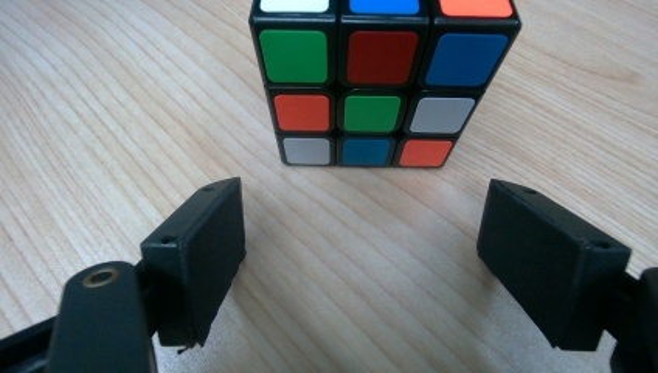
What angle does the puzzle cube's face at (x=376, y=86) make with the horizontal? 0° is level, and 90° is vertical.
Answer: 89°
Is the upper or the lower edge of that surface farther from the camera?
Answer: lower
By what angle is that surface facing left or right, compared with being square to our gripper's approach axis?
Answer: left by 1°
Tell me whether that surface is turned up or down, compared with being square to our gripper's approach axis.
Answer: down
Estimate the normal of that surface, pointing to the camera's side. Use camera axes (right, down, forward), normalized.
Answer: x=-0.02, y=0.87, z=-0.49
